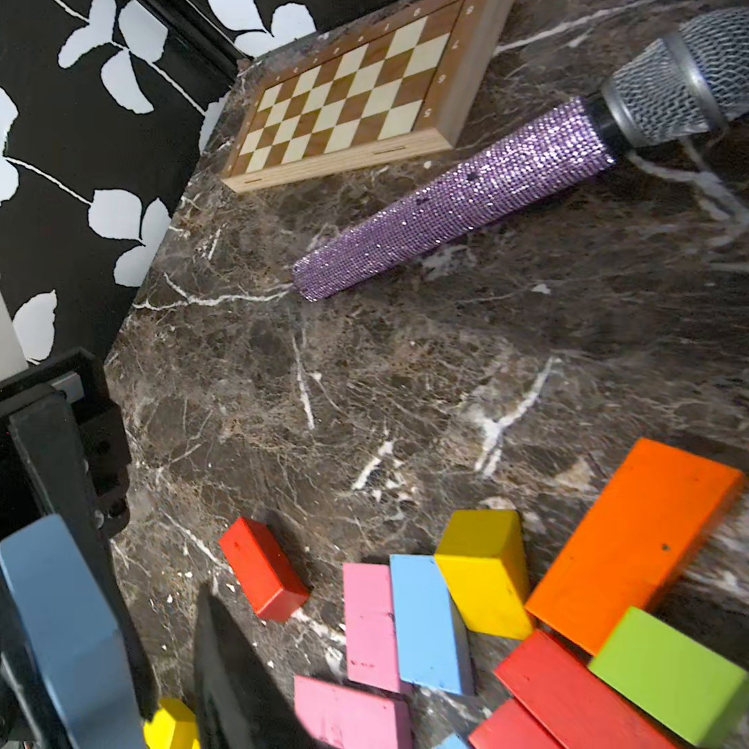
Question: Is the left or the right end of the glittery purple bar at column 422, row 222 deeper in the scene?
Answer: The left end.

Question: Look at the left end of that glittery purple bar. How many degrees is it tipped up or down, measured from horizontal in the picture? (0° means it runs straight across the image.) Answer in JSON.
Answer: {"direction": "down", "degrees": 27}

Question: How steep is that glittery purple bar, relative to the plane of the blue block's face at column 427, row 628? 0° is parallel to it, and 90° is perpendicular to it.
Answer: 3°.

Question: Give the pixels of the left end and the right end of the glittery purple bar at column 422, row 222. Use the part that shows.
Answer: column 297, row 287 and column 599, row 130

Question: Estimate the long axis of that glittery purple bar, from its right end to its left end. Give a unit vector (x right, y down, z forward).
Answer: (-0.85, 0.28, 0.45)

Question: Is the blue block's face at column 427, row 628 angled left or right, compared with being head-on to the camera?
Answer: Left.

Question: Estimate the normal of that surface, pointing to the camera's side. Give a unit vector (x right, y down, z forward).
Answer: (-0.48, -0.34, -0.81)

